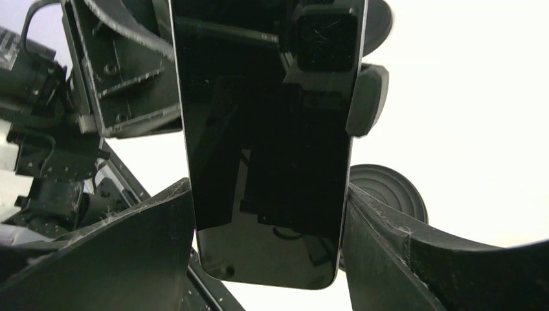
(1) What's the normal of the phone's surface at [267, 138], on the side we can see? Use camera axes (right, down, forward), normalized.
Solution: [-0.07, 0.35, -0.93]
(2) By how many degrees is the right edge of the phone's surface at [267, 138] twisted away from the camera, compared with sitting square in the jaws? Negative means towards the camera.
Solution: -5
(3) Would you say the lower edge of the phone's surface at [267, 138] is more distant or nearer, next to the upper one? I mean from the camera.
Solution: more distant
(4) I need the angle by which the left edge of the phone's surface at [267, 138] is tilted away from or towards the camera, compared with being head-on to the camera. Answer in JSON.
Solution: {"direction": "away", "degrees": 6}
